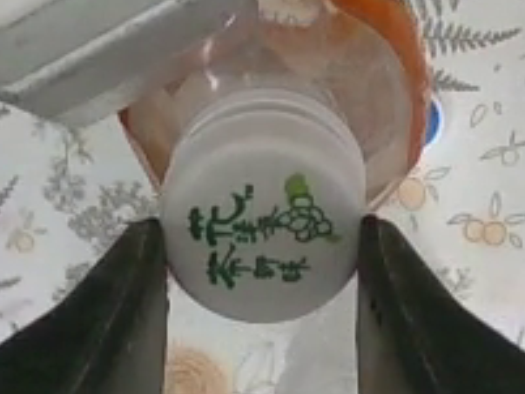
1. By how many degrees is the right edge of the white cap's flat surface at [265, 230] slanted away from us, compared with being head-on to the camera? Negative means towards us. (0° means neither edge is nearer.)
1
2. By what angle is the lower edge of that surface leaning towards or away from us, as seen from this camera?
away from us by 23 deg
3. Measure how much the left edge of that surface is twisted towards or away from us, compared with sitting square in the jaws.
towards us by 2 deg
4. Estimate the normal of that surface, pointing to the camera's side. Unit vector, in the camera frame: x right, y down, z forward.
(0.01, 0.36, -0.93)
